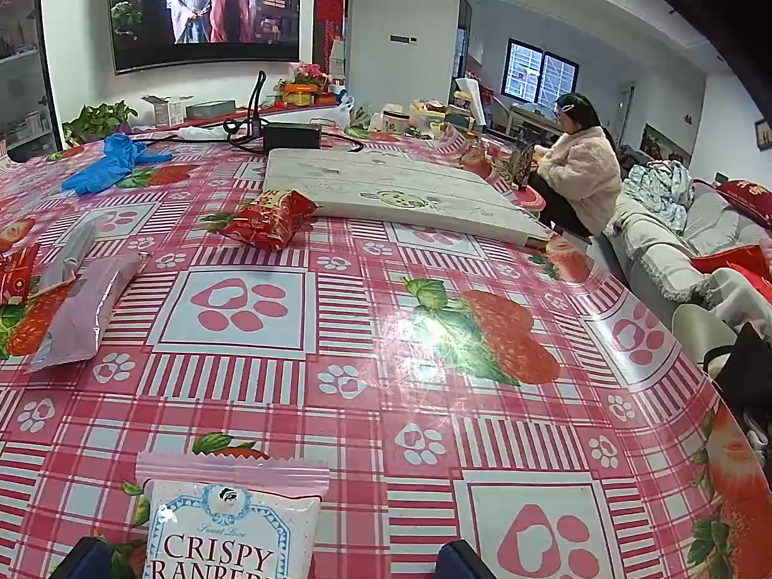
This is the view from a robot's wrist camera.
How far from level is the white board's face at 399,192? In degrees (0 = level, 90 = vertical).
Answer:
0 degrees
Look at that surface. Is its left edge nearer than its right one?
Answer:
Yes
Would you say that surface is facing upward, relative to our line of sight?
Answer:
Yes
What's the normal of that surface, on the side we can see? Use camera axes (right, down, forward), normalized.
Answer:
x=0.19, y=-0.83, z=-0.52
